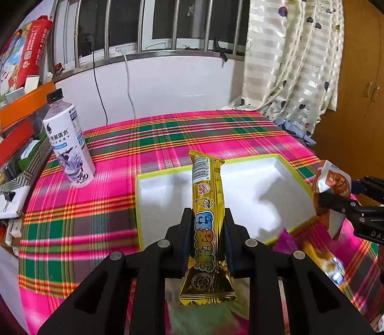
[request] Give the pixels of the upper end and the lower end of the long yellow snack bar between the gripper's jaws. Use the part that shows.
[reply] (x=206, y=149) and (x=208, y=305)
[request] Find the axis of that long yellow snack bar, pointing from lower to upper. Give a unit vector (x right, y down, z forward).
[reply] x=0.05, y=-0.75, z=0.65
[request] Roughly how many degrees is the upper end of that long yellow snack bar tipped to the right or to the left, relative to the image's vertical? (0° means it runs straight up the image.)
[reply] 1° to the left
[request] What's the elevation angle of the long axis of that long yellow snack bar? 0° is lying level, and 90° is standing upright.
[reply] 8°
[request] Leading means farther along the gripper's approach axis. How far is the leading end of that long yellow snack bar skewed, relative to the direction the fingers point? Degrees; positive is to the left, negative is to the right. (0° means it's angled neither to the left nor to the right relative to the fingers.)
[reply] 0
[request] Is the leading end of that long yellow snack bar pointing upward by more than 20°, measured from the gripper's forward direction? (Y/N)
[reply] Y
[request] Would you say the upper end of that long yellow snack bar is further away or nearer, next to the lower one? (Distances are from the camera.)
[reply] Further away
